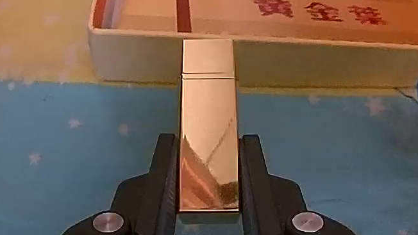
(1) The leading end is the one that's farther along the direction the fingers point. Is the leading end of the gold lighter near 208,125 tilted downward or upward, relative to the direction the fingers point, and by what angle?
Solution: 43 degrees up
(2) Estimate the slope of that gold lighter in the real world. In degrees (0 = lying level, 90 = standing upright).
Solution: 9 degrees
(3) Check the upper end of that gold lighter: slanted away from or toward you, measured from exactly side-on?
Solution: away
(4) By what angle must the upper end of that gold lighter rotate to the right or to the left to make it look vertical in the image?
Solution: turn it 1 degree right
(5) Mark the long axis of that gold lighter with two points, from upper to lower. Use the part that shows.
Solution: 207,39 and 209,212
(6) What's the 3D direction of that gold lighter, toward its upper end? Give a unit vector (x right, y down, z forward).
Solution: [-0.01, -0.93, 0.36]
